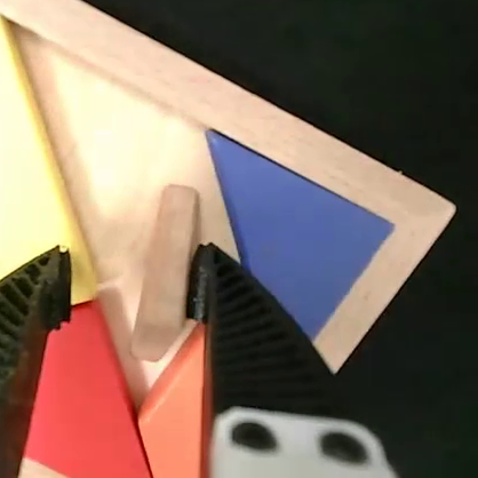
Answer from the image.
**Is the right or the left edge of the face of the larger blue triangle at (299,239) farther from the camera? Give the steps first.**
Normal (right, down, forward): (0.19, 0.32, -0.93)
Result: Right.

